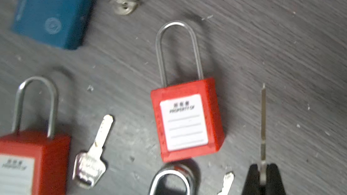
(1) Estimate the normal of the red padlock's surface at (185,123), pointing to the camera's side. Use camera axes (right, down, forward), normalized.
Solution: x=-0.43, y=0.16, z=-0.89
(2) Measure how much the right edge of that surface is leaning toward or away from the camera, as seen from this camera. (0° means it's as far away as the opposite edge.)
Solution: toward by 23 degrees
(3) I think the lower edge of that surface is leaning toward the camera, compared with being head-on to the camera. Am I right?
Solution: no
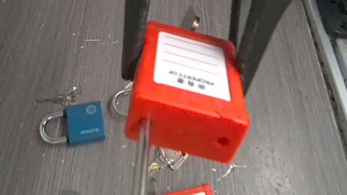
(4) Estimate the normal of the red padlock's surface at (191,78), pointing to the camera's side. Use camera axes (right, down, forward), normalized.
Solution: x=0.27, y=-0.70, z=-0.66
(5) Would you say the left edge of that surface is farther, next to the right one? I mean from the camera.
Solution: no
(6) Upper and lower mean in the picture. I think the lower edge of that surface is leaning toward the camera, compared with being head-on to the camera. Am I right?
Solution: yes
